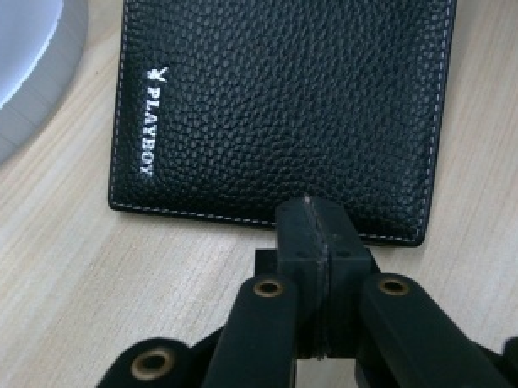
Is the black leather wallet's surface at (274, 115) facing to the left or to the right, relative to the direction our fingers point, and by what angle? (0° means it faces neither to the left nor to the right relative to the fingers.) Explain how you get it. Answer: Normal (right, down, forward): x=-0.12, y=-0.05, z=-0.99
Fingers: x=0.05, y=-0.28, z=0.96
Result: Left by 4°.
